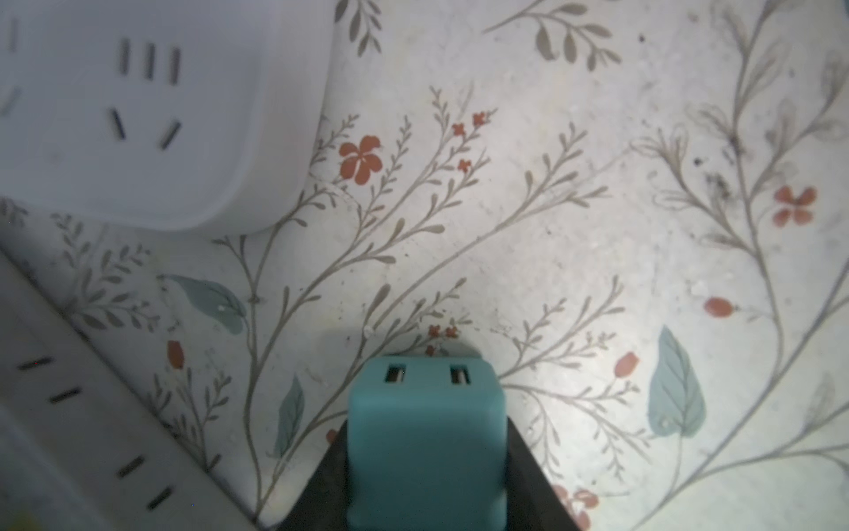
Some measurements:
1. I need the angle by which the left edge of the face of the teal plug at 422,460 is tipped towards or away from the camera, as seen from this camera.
2° away
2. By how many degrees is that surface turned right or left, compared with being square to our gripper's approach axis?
2° left
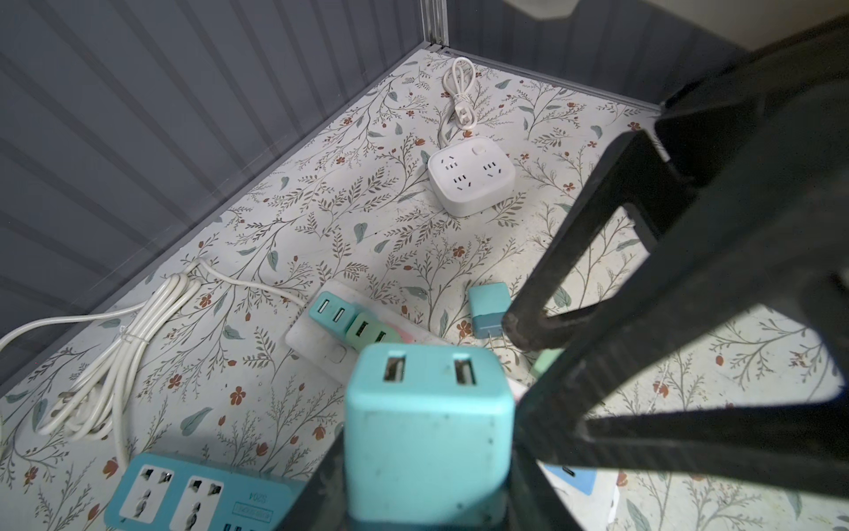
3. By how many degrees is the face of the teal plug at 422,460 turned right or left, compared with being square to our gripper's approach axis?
2° left
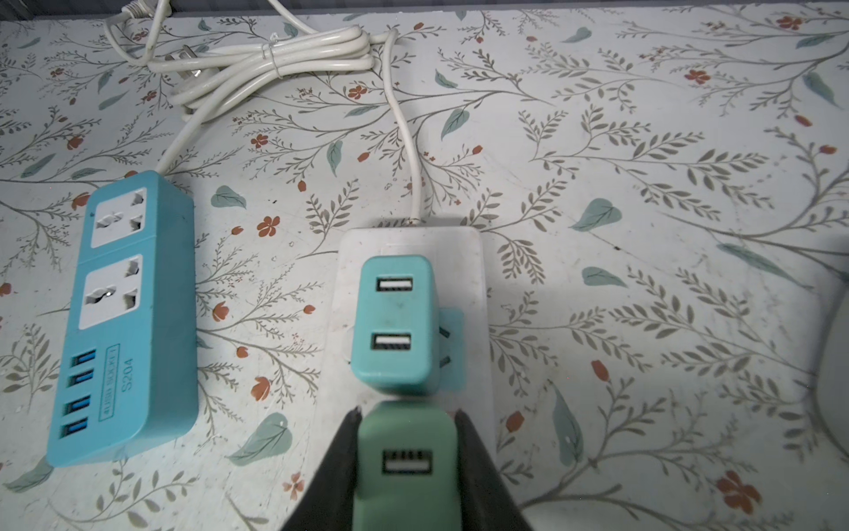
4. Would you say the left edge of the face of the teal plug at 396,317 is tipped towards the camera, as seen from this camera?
Nope
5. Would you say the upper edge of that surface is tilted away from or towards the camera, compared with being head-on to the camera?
Away
